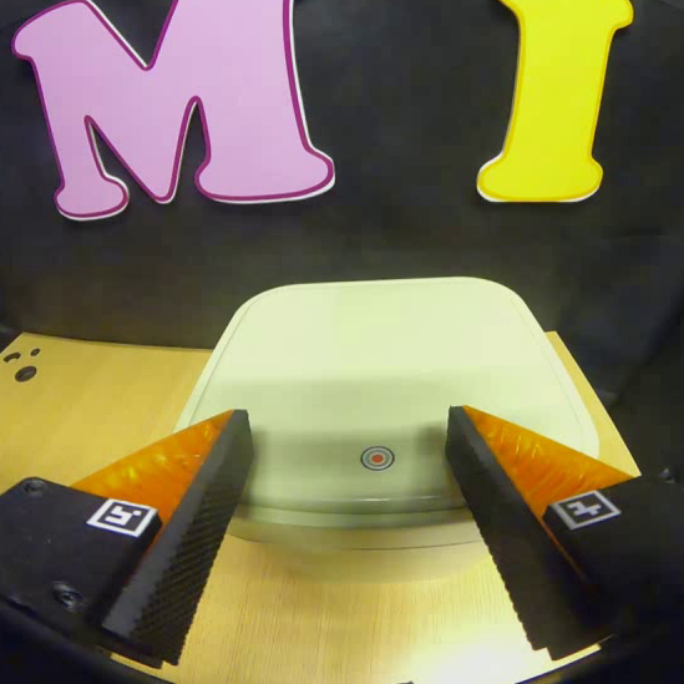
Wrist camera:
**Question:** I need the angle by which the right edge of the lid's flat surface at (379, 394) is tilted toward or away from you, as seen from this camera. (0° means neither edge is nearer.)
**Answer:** Toward by 2°.

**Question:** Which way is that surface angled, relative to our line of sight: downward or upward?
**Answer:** Up.

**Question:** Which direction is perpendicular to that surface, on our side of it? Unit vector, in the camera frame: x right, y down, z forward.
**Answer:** x=-0.08, y=-0.74, z=-0.67

